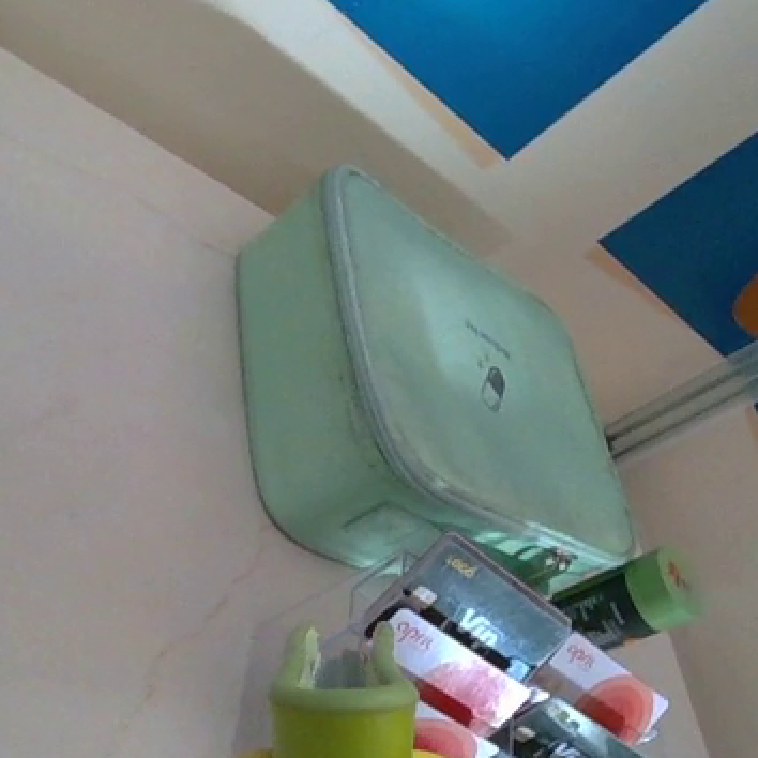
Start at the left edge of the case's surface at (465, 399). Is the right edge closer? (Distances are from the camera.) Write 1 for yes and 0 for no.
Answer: 0
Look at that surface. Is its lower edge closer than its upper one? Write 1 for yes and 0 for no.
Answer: 1
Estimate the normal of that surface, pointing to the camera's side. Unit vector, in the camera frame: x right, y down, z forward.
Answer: [0.72, -0.48, -0.49]
